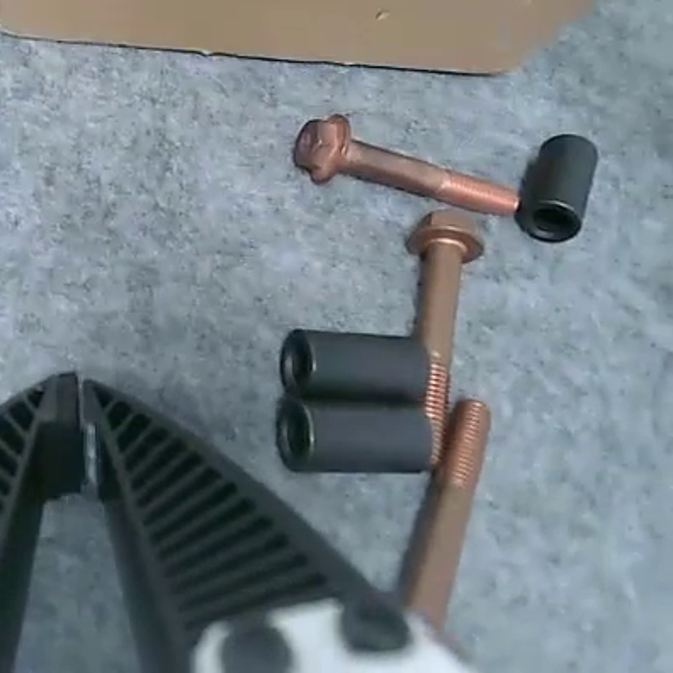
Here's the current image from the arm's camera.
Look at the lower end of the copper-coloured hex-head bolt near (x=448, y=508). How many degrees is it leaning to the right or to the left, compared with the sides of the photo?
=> left by 16°
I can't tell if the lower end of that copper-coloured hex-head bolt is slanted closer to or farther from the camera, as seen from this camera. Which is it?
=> closer
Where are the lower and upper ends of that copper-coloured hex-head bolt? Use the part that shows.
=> (x=416, y=619) and (x=479, y=402)
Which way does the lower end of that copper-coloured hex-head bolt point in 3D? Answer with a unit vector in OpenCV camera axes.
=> x=-0.33, y=0.74, z=-0.59
